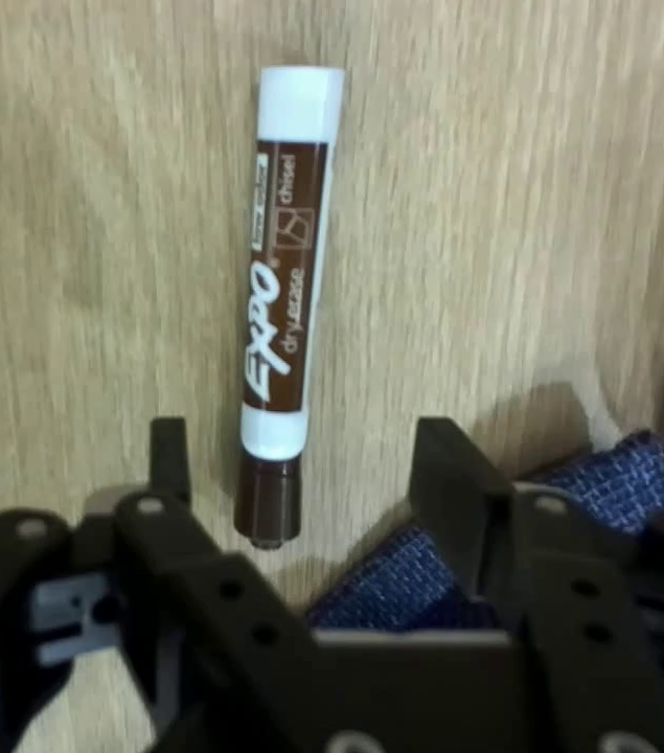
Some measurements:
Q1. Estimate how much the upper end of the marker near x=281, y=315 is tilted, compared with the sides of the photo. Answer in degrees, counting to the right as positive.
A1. 4

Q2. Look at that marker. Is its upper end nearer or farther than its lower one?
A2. Nearer

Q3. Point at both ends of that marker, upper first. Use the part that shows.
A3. x=300, y=67 and x=263, y=548

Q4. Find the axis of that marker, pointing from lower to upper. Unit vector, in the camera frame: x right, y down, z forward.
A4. x=0.10, y=-0.93, z=-0.35

